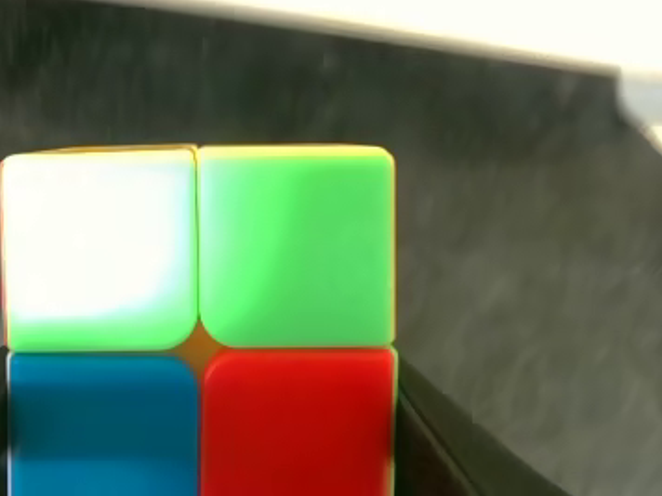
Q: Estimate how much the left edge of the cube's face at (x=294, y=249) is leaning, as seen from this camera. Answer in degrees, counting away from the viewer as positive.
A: -8
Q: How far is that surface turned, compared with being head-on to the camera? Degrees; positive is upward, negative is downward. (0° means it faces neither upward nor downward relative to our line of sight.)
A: -2
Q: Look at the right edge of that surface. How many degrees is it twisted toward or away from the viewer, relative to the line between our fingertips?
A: Toward by 1 deg.
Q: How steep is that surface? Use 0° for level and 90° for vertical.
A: 13 deg.
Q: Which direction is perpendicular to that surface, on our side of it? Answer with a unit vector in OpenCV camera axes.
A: [0.19, 0.04, -0.98]
